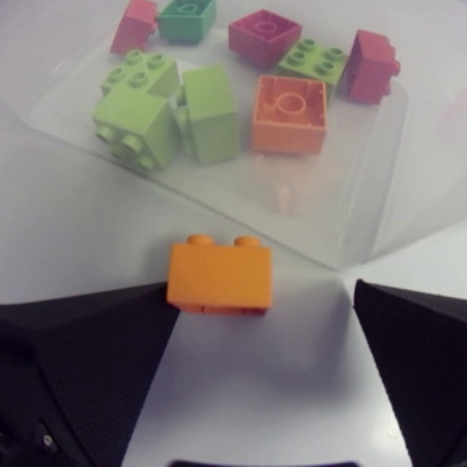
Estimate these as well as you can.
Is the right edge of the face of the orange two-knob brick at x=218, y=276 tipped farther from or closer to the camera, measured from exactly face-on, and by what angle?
5 deg closer.
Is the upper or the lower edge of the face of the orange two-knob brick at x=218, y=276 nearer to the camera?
Lower.
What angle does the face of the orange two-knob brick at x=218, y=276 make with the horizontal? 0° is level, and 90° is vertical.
0 deg.
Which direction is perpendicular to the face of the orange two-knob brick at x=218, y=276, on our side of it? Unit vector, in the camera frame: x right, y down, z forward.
x=-0.04, y=-0.35, z=-0.94
